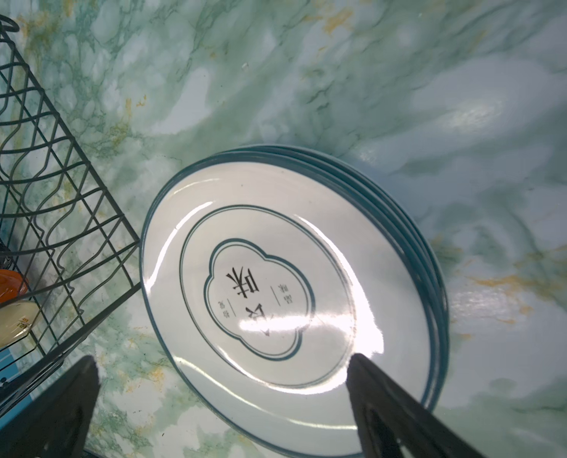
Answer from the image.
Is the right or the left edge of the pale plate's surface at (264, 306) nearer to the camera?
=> Right.
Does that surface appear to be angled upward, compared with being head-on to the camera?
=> No.
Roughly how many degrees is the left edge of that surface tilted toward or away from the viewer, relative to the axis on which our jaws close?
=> Away by 32°.
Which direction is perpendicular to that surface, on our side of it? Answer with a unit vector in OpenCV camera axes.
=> (-0.32, 0.29, -0.90)
